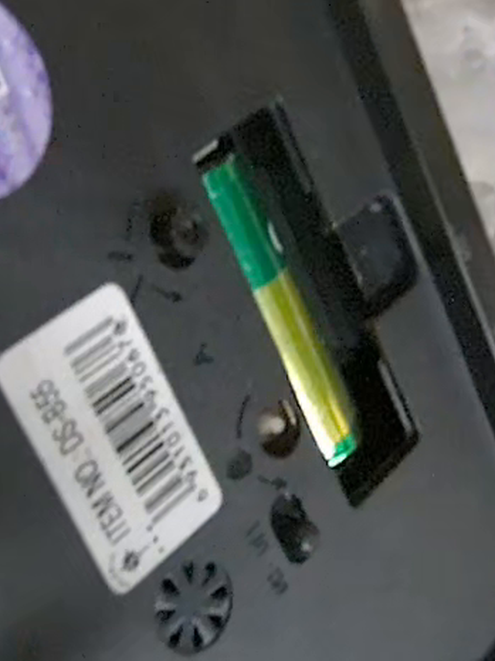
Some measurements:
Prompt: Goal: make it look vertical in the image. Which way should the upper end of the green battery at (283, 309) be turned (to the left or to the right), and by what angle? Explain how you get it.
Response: Ends: upper (218, 159); lower (348, 459)
Result: Turn it 23° right.

